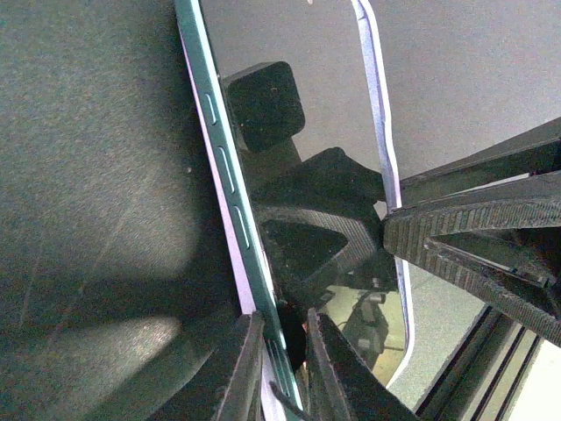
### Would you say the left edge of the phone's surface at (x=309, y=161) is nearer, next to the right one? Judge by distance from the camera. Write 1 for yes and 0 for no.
1

